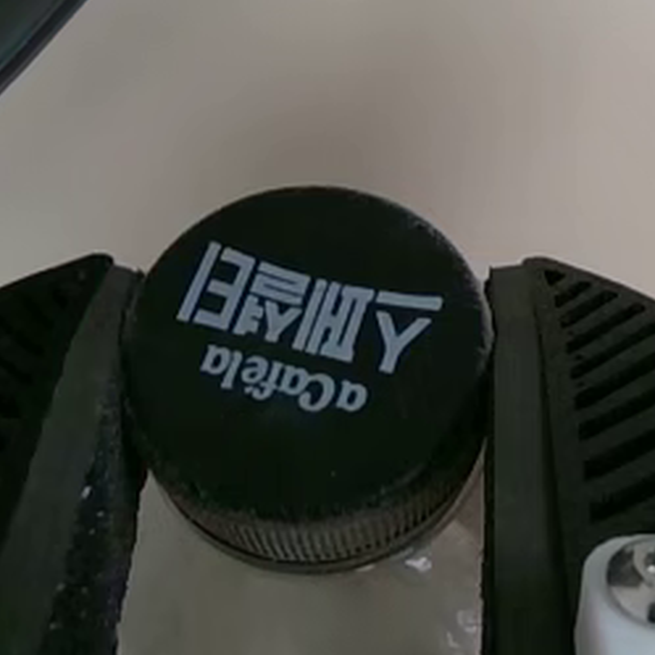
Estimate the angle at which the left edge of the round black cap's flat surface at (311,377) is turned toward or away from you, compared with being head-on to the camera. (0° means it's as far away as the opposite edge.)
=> 6° away
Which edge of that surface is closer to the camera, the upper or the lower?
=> lower
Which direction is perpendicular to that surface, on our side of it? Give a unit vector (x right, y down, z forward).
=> x=-0.08, y=-0.45, z=-0.89
